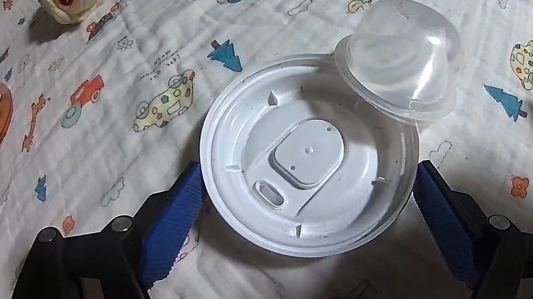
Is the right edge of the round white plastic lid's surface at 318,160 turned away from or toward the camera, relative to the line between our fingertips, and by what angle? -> Toward the camera by 3 deg.
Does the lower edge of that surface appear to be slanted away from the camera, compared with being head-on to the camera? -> Nope.
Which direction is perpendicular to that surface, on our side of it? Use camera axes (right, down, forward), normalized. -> x=-0.16, y=-0.33, z=-0.93
